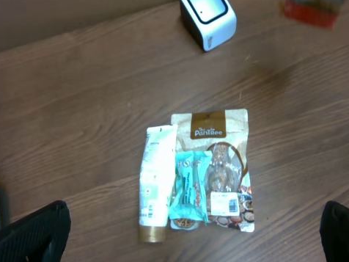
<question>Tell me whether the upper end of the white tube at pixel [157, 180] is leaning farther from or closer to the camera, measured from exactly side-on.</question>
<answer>Farther from the camera.</answer>
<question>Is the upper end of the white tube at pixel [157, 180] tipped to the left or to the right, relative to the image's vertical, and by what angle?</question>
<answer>To the right by 5 deg.</answer>
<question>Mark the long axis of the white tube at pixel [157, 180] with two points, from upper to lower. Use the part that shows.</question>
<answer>[161, 123] and [152, 242]</answer>
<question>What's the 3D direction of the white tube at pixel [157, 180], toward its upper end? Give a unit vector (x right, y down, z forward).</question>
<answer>(0.06, -0.93, 0.36)</answer>
